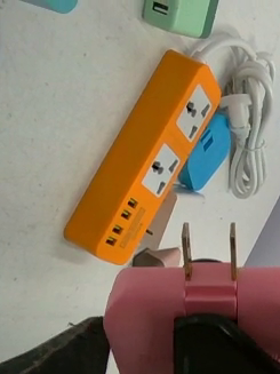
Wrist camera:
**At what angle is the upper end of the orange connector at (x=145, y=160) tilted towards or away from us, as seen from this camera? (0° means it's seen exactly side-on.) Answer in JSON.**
{"direction": "away", "degrees": 7}

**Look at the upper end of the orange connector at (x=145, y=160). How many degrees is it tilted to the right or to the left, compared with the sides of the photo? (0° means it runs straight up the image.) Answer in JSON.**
{"direction": "right", "degrees": 29}

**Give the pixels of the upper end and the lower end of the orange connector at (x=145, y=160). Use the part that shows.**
(x=200, y=61) and (x=93, y=254)

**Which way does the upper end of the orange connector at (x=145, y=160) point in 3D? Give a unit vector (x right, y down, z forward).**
[0.49, -0.87, 0.06]

